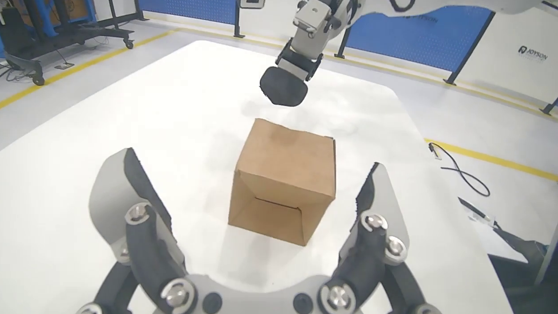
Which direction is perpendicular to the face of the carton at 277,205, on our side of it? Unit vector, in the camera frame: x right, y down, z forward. x=-0.14, y=0.63, z=-0.76
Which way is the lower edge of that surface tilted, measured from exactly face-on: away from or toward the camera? Away.
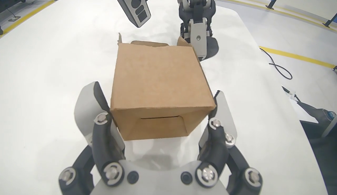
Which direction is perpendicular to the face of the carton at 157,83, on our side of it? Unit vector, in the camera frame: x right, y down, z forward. x=0.10, y=-0.55, z=-0.83
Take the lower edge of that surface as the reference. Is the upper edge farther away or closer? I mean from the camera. Farther away.
